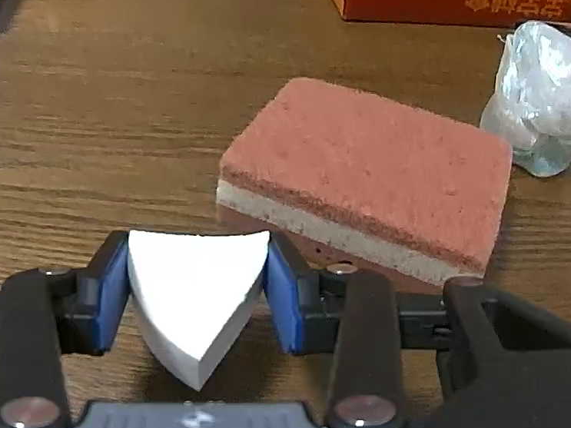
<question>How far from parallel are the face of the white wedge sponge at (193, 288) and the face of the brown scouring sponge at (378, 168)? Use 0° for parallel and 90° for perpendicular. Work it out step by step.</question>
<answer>Normal (right, down, forward): [0.09, -0.72, -0.69]
Other normal: [0.09, -0.71, -0.70]
Result: 1°.</answer>
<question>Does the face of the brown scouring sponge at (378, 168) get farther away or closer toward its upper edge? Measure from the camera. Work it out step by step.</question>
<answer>Normal (right, down, forward): [0.09, -0.71, -0.70]
Result: Farther away.</answer>
